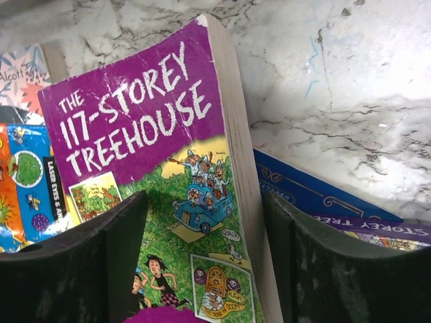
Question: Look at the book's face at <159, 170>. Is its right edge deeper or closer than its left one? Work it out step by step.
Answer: Normal (right, down, forward): [-0.45, 0.16, -0.88]
Result: Closer

